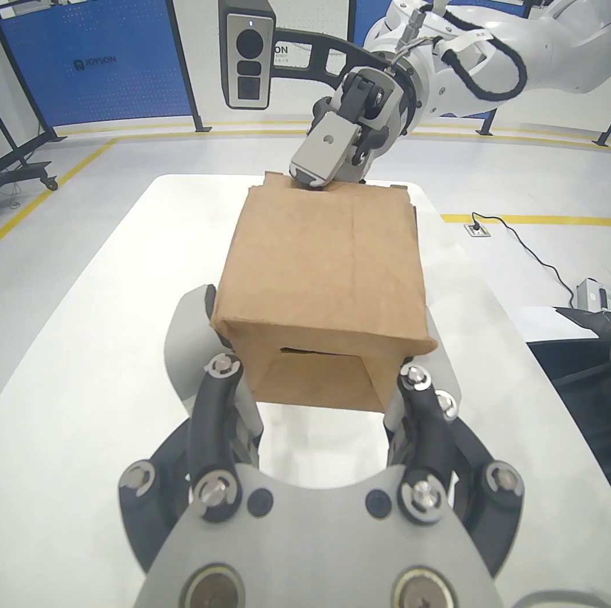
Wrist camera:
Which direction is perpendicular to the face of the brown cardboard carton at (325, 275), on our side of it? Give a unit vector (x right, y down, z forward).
[0.01, -0.52, -0.85]
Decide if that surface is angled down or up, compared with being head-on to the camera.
up
